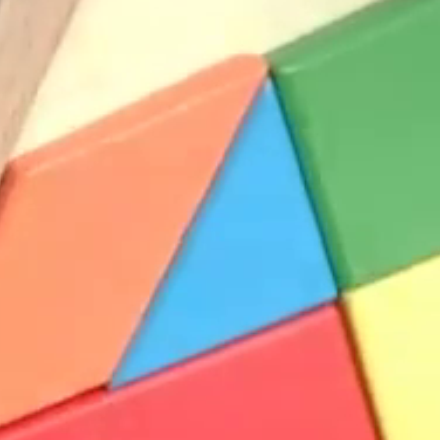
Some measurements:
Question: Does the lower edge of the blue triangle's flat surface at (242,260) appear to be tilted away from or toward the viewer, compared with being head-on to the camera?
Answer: Away

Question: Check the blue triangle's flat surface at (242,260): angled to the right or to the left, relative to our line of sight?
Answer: Right

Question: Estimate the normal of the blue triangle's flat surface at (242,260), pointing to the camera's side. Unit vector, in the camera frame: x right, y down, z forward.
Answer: x=0.33, y=0.27, z=-0.90

